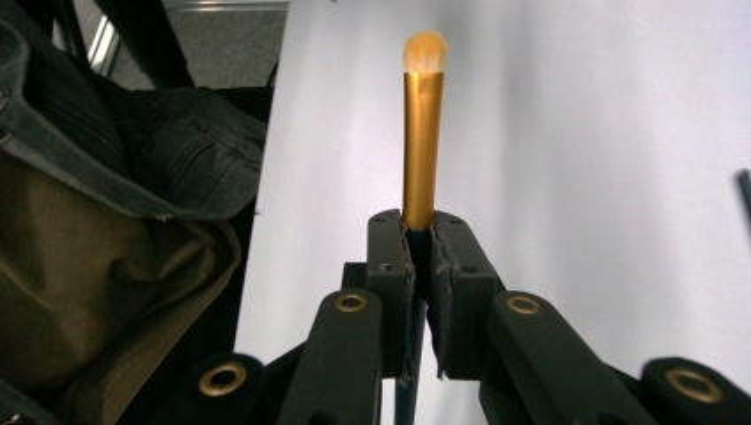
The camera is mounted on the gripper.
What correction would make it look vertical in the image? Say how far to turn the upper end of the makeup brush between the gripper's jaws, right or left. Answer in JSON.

{"turn": "left", "degrees": 2}

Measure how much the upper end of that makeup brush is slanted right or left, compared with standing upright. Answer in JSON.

{"direction": "left", "degrees": 1}

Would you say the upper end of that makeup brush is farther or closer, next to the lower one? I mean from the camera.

closer

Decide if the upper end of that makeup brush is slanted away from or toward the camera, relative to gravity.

away

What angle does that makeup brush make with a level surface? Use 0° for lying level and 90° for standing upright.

51 deg

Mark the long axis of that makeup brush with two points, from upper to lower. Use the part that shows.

(426, 32) and (418, 229)

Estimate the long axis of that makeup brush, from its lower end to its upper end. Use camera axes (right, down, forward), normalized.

[-0.02, -0.86, -0.51]

